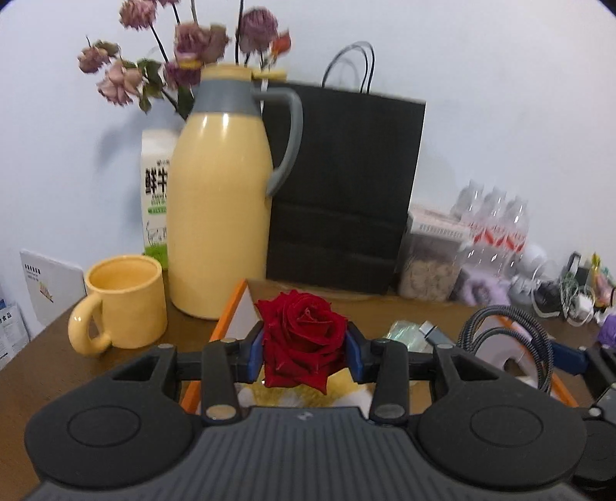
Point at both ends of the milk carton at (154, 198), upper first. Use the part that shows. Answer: (157, 128) and (156, 268)
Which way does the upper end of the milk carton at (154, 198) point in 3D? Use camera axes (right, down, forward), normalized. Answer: [0.12, -0.94, -0.31]
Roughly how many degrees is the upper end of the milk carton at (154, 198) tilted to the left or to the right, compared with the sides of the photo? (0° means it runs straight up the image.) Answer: 0 degrees.
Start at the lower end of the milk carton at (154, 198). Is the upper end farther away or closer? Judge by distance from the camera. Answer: Closer.
